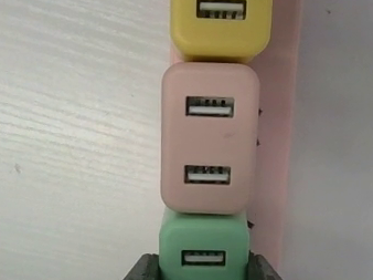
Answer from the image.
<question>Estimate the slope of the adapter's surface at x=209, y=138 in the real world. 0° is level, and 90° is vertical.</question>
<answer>1°</answer>
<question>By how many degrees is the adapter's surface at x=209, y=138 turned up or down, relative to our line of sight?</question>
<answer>6° down</answer>
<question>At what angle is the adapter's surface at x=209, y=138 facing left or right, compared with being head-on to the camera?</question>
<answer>0°</answer>
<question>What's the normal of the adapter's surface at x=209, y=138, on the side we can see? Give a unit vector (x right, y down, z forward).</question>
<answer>[-0.05, 0.11, -0.99]</answer>
